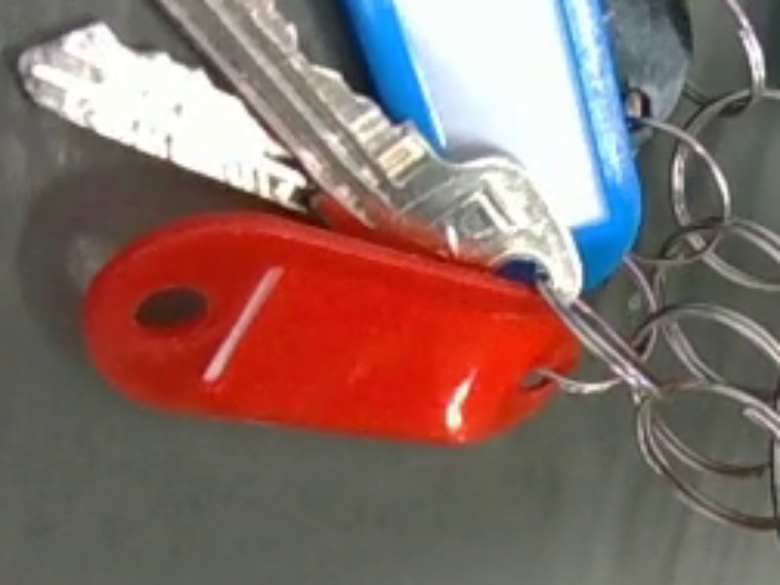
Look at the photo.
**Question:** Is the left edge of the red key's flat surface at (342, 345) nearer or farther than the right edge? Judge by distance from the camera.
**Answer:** nearer

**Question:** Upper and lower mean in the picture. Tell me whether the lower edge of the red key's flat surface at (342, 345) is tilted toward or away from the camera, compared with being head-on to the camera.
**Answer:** away

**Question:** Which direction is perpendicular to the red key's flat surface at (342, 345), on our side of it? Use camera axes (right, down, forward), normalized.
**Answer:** (0.36, 0.43, -0.83)

